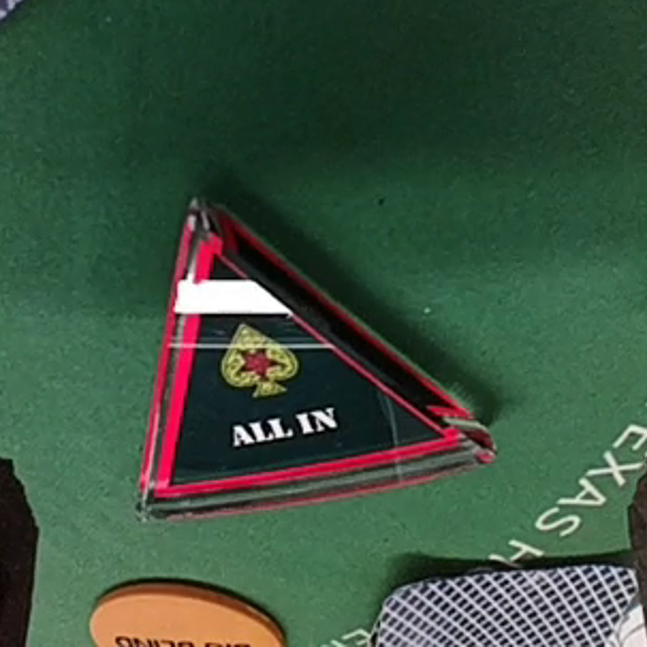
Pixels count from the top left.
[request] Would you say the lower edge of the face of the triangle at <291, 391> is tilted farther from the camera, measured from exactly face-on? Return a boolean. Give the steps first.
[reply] Normal (right, down, forward): [-0.02, 0.55, -0.83]
Result: true
